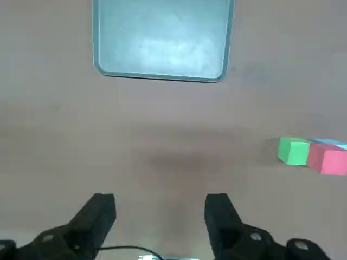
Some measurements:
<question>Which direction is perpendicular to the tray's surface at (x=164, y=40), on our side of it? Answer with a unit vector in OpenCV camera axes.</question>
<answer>x=-0.03, y=0.20, z=-0.98</answer>
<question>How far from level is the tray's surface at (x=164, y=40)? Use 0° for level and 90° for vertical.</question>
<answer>0°</answer>
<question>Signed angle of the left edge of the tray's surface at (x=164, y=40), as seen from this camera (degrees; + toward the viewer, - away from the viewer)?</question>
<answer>-4</answer>
